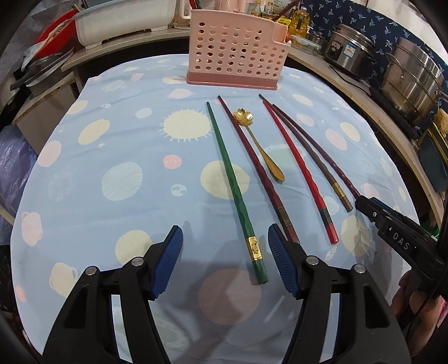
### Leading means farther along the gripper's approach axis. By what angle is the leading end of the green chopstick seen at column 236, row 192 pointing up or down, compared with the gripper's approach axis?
42° up.

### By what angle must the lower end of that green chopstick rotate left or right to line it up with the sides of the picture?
Turn it 17° left.

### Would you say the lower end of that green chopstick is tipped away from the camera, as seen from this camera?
Nope.

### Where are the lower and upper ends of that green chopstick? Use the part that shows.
column 264, row 283 and column 207, row 102

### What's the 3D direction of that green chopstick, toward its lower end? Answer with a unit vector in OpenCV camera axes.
x=0.23, y=0.82, z=-0.52

